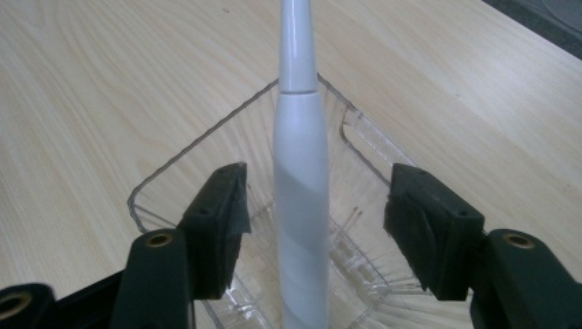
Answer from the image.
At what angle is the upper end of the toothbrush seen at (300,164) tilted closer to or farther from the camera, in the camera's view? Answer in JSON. {"direction": "closer", "degrees": 16}
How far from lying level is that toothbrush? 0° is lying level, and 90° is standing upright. 36°
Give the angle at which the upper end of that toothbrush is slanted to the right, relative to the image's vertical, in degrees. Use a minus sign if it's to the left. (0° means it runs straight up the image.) -1
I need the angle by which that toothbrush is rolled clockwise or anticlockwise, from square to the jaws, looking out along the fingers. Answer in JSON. {"direction": "anticlockwise", "degrees": 2}
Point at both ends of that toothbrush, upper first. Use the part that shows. (296,0) and (303,328)
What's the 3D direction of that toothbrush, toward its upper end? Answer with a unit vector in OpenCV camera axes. [-0.03, -0.98, -0.21]
